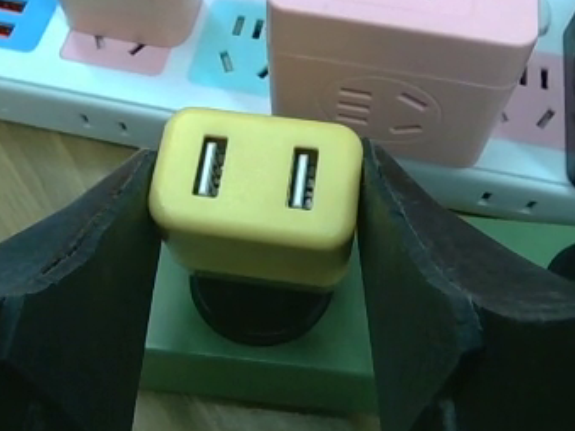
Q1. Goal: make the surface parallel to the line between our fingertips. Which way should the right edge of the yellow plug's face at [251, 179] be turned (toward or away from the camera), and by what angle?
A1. Turn it 1° toward the camera

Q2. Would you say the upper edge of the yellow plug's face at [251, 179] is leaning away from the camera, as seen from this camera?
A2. Yes

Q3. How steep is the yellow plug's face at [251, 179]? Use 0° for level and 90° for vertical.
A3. 5°

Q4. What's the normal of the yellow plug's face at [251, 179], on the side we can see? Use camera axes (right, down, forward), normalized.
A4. [0.01, -0.26, -0.97]

